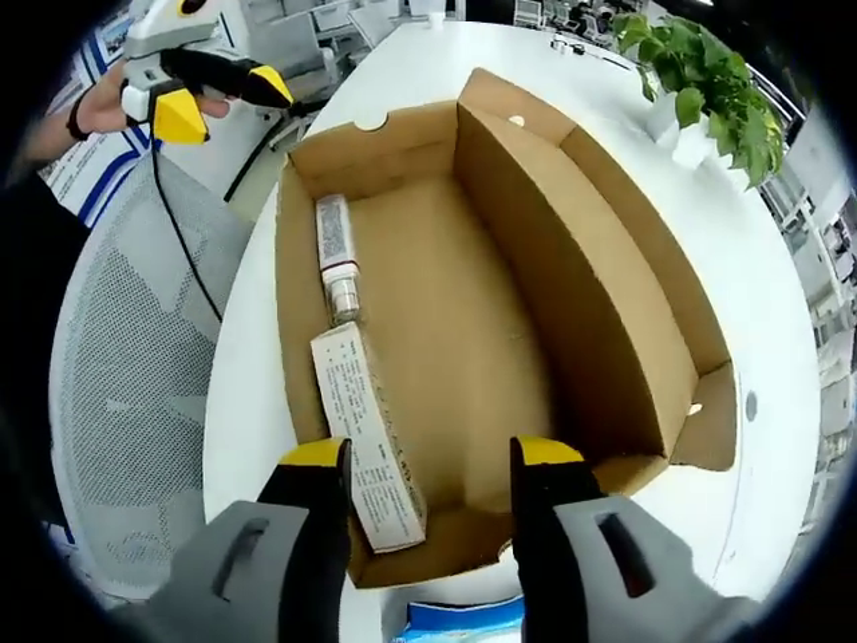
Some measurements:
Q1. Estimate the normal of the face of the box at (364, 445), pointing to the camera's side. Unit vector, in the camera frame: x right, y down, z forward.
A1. x=-0.02, y=-0.36, z=-0.93

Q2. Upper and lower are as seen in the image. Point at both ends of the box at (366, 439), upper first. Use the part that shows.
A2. (333, 326) and (410, 546)

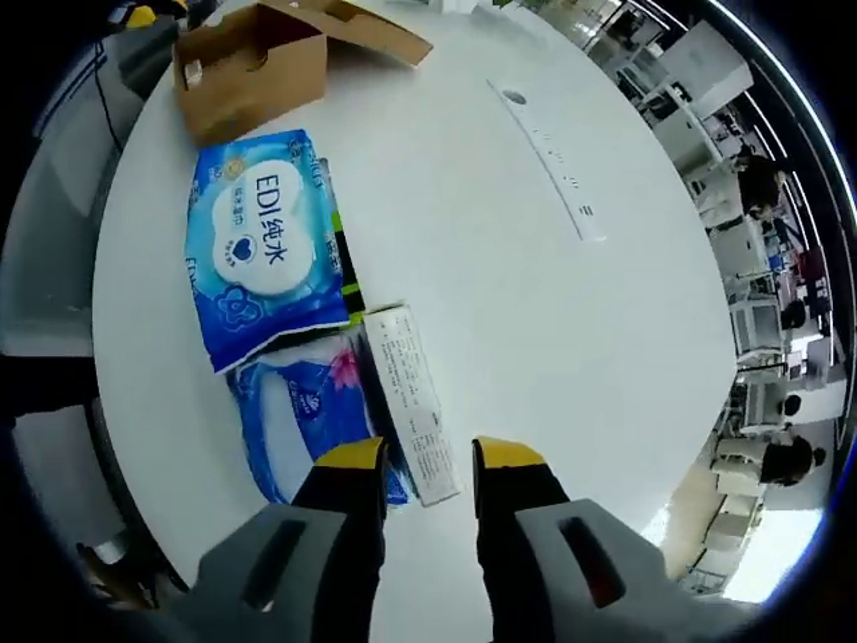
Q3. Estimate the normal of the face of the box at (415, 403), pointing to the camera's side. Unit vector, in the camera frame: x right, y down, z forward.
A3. x=0.22, y=-0.17, z=-0.96

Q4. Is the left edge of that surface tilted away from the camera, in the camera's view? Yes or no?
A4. No.

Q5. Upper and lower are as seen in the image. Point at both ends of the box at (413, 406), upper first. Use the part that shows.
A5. (386, 308) and (443, 501)

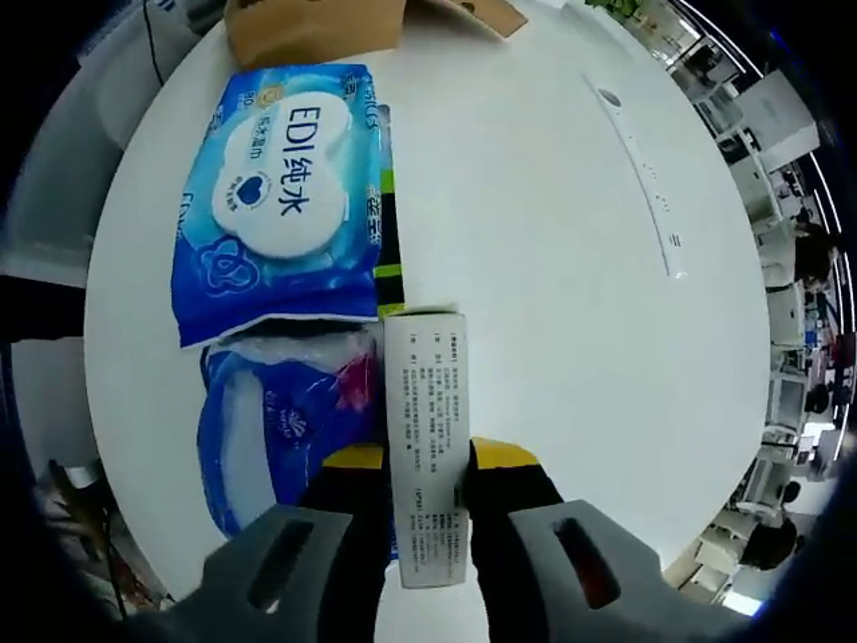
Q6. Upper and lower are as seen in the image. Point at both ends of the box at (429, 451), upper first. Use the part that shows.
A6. (427, 311) and (431, 587)

